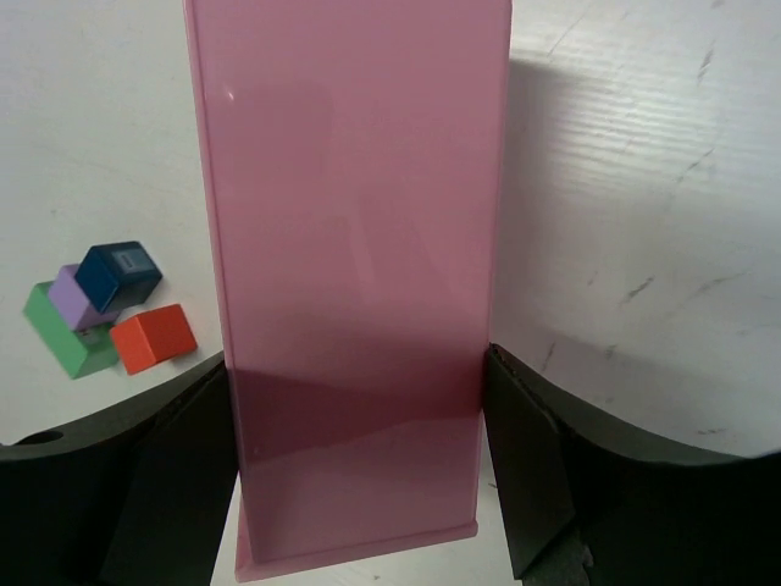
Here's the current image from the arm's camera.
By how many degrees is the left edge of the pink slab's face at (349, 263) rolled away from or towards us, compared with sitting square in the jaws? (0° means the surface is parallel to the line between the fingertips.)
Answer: 10 degrees towards.
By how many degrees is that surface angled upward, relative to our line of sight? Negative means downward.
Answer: -13
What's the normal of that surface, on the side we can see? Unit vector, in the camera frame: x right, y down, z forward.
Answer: (0.18, 0.28, -0.94)
